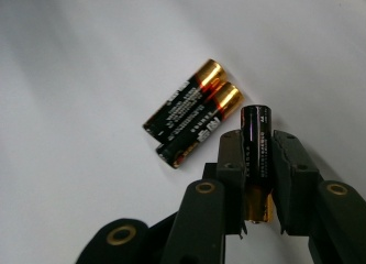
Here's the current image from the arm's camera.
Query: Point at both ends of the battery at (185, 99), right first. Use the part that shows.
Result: (219, 65) and (150, 134)
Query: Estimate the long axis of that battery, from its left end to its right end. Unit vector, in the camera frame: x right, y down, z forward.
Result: (0.69, -0.72, 0.01)
